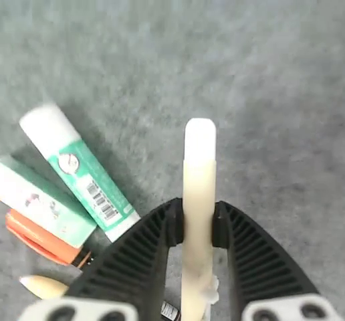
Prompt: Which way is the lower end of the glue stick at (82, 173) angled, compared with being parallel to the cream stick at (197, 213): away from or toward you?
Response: Toward.

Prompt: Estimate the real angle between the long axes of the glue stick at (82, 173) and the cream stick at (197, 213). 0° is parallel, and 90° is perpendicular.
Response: 34 deg.

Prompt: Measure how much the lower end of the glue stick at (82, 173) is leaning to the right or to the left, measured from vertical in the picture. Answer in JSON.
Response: {"direction": "right", "degrees": 36}

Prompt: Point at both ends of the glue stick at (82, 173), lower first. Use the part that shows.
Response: (125, 232) and (34, 108)

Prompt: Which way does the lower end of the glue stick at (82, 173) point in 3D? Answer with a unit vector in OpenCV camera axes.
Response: x=0.55, y=0.83, z=0.09

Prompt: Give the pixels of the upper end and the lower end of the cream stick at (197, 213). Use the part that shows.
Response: (199, 118) and (195, 320)

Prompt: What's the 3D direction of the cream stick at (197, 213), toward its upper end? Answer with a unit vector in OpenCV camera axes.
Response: x=0.00, y=-0.98, z=-0.18

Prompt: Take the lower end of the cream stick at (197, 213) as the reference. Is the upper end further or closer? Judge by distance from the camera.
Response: Closer.

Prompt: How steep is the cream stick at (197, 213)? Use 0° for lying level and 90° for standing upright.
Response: 4 deg.

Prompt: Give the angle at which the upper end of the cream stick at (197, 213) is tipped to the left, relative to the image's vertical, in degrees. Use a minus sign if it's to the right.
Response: -1

